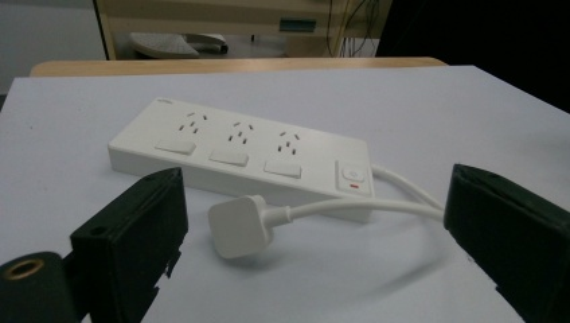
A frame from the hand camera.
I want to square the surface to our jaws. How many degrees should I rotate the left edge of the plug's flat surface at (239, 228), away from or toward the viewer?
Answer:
Turn it toward the viewer by 15°.
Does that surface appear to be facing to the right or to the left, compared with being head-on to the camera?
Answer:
To the left.
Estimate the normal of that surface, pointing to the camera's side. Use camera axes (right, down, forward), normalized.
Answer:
x=-0.25, y=0.01, z=-0.97
